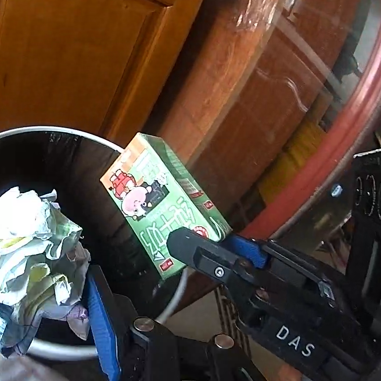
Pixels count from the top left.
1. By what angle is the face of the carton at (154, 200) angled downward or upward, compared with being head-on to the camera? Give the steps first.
Normal (right, down, forward): x=-0.38, y=0.06, z=-0.92
Result: 6 degrees downward
